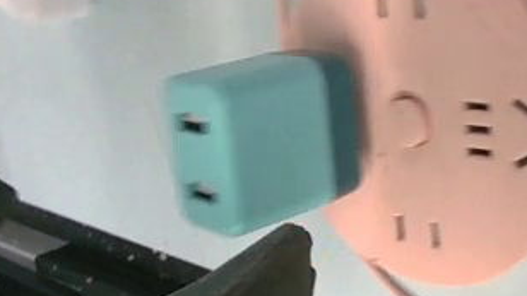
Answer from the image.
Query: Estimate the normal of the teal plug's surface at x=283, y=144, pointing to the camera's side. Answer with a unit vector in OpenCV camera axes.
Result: x=0.58, y=0.09, z=-0.81
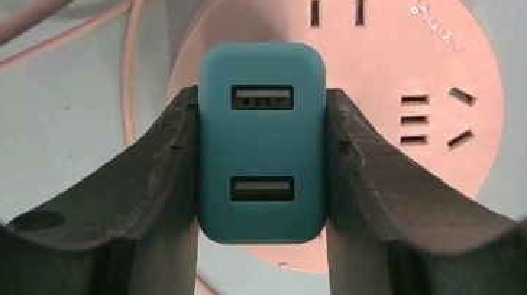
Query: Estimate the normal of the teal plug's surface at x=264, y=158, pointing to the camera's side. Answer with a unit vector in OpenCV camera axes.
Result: x=0.03, y=0.11, z=-0.99
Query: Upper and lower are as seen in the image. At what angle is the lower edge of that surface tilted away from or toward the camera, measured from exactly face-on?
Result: 7° away.
